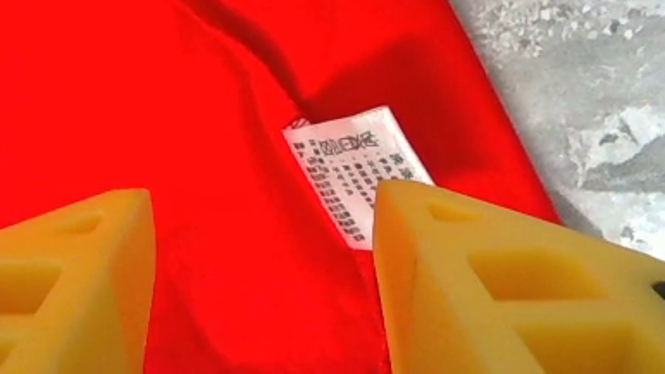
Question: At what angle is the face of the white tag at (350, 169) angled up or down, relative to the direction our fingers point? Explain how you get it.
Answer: Normal (right, down, forward): (-0.55, 0.56, -0.62)
Fingers: (-0.09, -0.69, 0.72)
Result: 0°

